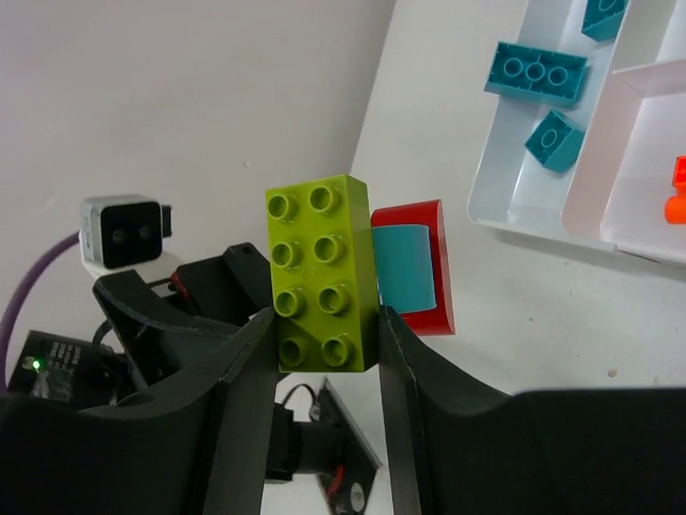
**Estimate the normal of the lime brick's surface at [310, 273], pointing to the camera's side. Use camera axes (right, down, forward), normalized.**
[-0.30, -0.06, -0.95]

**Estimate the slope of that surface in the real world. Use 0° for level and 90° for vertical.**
51°

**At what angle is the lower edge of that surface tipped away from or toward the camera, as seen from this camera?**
1° toward

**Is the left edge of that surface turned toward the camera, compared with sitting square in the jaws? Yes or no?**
no

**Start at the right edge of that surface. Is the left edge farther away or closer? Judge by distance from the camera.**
farther away

